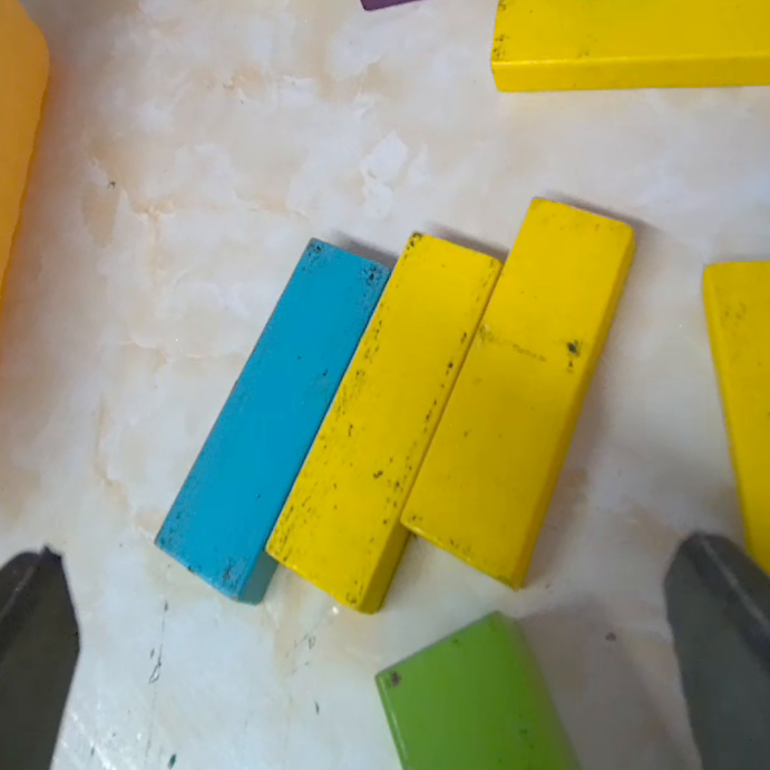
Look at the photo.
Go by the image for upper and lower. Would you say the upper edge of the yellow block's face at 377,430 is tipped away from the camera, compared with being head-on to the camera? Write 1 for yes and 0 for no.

1

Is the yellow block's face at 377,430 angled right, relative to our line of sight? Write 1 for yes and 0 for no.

0

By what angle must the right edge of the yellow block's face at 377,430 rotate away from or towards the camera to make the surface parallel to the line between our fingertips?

turn it away from the camera by 18 deg

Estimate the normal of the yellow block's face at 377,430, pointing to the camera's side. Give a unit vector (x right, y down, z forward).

x=-0.29, y=-0.30, z=-0.91

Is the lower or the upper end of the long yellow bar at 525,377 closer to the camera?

the lower end

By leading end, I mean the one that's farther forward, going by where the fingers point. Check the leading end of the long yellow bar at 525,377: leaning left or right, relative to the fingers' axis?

right

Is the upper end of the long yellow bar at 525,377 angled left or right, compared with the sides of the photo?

right

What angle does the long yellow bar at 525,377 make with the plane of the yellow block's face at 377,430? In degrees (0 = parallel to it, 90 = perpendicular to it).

0 deg

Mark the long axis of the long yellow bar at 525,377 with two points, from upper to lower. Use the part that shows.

585,208 and 461,560

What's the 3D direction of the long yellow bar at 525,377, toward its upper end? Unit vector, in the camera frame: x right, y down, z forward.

x=0.42, y=-0.89, z=0.16

